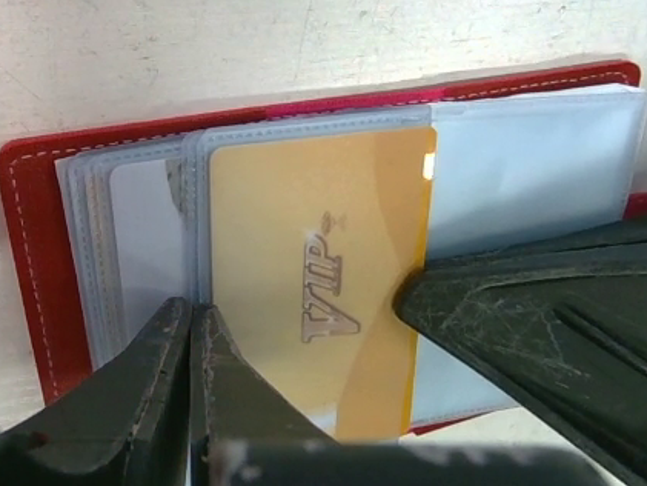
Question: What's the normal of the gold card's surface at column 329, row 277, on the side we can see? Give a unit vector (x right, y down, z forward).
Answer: x=0.40, y=0.39, z=-0.83

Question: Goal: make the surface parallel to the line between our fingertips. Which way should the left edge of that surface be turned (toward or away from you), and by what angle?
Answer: Turn it 16 degrees away from me.

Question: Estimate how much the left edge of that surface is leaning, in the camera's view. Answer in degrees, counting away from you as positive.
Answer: -27

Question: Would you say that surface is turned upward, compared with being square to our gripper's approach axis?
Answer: Yes.

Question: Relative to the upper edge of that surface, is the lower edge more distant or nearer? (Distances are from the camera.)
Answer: More distant.

